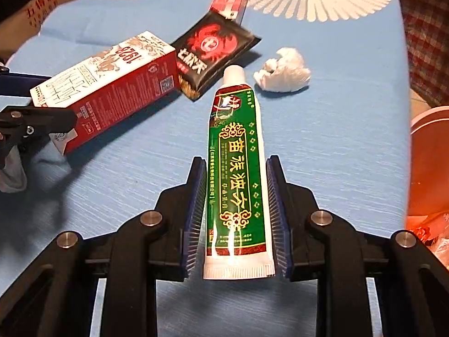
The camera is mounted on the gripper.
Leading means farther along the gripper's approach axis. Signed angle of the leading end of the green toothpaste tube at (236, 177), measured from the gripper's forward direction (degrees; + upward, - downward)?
32
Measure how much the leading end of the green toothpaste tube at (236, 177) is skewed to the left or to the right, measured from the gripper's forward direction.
0°.
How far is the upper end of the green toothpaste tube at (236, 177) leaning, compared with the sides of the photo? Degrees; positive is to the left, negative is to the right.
0
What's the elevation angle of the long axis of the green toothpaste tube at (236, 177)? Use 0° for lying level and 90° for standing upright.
0°.
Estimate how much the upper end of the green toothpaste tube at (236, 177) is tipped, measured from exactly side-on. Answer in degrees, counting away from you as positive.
32
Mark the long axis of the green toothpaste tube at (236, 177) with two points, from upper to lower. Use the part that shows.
(235, 73) and (236, 279)
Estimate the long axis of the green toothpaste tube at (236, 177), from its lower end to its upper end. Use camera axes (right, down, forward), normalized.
(0.02, -0.87, 0.49)
